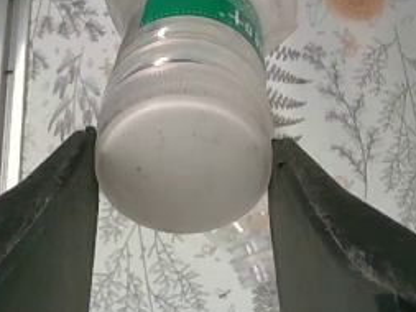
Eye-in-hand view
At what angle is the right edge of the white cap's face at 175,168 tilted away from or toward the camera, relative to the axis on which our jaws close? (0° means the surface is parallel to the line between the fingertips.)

0°

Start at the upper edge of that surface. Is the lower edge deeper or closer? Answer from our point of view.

deeper

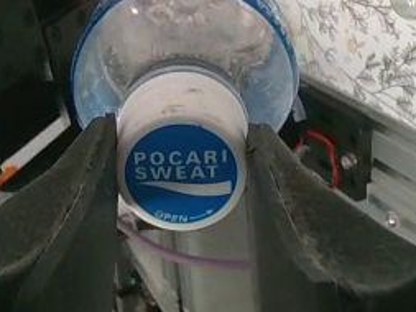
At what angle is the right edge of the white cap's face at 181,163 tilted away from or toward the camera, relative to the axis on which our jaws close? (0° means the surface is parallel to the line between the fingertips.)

away from the camera by 1°

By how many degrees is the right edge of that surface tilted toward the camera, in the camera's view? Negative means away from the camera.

0

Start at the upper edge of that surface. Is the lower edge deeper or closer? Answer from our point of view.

deeper

